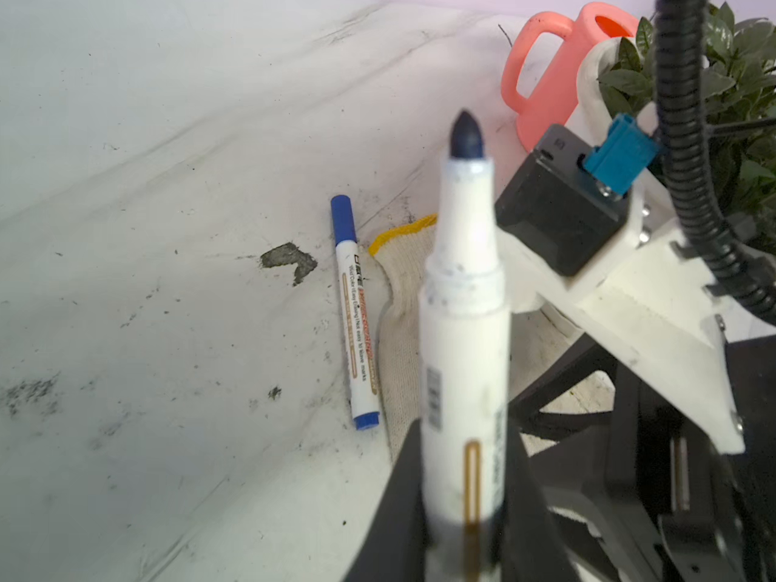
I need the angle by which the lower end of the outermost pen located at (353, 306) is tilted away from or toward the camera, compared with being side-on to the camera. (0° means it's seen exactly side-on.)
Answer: toward the camera by 24 degrees
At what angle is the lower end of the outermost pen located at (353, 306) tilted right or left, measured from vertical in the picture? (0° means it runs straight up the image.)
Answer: right by 7 degrees
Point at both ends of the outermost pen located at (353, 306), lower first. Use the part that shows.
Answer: (369, 427) and (339, 195)
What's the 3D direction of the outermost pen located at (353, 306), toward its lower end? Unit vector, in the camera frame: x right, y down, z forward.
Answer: (0.18, 0.90, -0.40)
